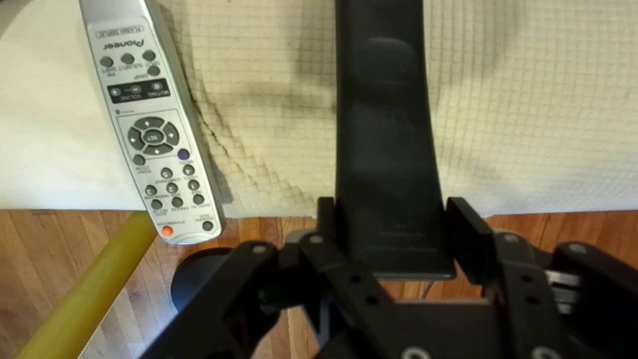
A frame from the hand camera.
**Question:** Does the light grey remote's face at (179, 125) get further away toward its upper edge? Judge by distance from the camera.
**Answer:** No.

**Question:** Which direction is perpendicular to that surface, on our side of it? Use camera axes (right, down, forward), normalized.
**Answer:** (0.03, 0.43, -0.90)

